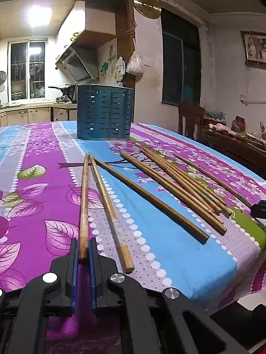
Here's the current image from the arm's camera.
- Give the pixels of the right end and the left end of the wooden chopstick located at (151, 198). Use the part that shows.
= (206, 241) and (93, 159)
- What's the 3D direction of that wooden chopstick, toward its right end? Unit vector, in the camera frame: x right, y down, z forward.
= x=0.65, y=0.40, z=-0.64
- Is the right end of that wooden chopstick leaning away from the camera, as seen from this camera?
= no
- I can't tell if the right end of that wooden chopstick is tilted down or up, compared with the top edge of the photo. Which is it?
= down
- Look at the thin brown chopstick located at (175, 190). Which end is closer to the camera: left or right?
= the right end
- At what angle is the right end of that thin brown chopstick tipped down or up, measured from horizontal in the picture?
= 37 degrees down
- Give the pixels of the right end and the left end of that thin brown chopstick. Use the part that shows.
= (225, 232) and (120, 152)
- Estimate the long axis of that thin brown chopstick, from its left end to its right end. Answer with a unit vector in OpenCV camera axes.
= x=0.52, y=0.42, z=-0.74
